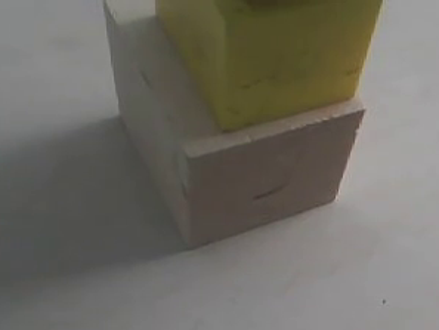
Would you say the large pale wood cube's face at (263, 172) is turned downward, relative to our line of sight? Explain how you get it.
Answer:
Normal (right, down, forward): [0.40, 0.79, -0.47]
Result: Yes
